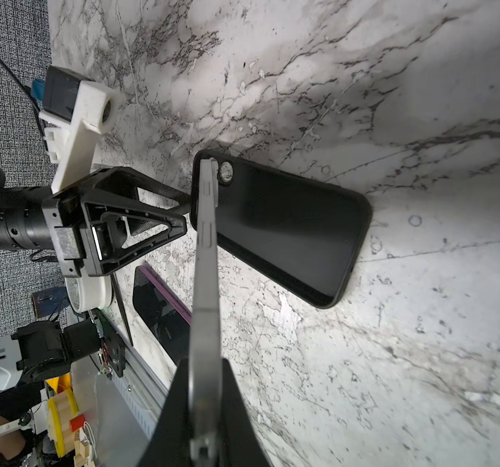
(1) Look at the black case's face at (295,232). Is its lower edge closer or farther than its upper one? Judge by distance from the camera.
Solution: Farther.
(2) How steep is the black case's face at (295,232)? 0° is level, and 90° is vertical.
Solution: 0 deg.
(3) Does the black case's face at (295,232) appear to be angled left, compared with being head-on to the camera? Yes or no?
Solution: Yes.
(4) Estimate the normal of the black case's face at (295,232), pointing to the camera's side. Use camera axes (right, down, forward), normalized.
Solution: x=-0.63, y=0.15, z=-0.76
